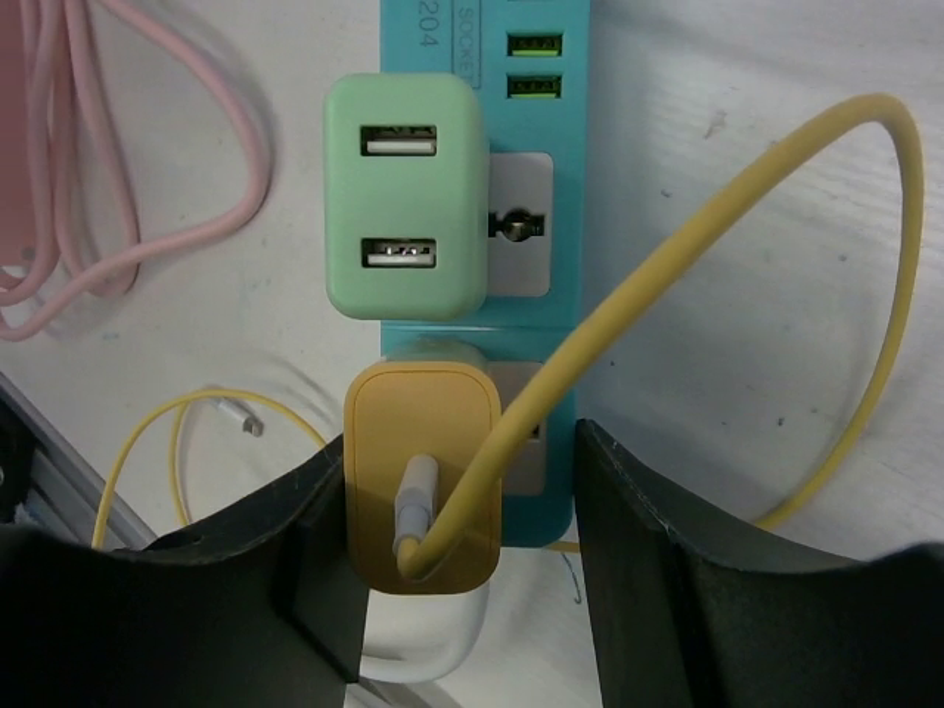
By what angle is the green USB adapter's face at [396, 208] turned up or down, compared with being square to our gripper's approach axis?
up by 44 degrees

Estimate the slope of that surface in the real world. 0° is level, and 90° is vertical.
30 degrees

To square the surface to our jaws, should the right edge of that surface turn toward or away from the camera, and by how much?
0 degrees

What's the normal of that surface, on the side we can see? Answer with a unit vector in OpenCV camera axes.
x=-0.01, y=0.09, z=-1.00

